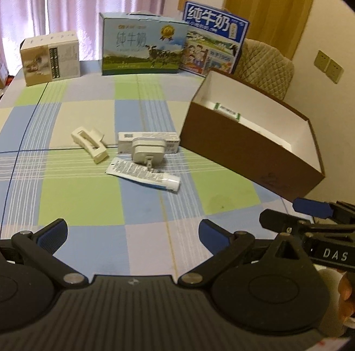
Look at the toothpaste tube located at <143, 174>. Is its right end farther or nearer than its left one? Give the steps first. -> Ends: right <179, 186>; left <108, 163>
Axis, left to right (right, down, forward): (0.94, 0.29, -0.17)
Result: nearer
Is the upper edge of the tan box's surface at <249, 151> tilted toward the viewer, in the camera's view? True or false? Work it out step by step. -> Normal (right, down, forward): (-0.35, 0.70, -0.62)
Result: true
